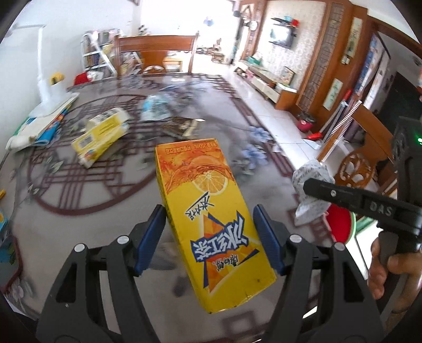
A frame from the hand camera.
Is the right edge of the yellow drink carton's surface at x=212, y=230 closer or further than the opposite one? Further
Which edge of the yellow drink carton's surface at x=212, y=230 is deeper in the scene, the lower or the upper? The upper edge
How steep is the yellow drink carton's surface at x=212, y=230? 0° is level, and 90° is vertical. 11 degrees
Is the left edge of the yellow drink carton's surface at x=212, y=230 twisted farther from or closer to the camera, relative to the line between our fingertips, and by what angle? 12 degrees closer to the camera
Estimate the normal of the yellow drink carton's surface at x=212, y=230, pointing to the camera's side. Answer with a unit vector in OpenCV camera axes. (0.23, -0.49, -0.84)
